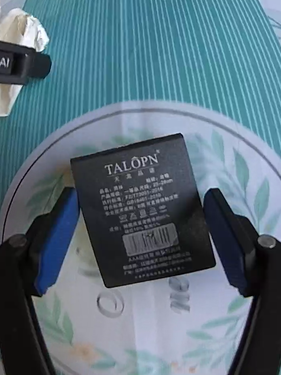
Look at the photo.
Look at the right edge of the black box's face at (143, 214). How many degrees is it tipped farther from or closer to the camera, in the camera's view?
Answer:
0 degrees
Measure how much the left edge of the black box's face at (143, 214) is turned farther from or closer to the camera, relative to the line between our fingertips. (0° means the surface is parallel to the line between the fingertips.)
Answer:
0 degrees
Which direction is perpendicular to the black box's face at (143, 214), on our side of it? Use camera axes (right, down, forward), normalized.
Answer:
x=-0.01, y=0.04, z=-1.00
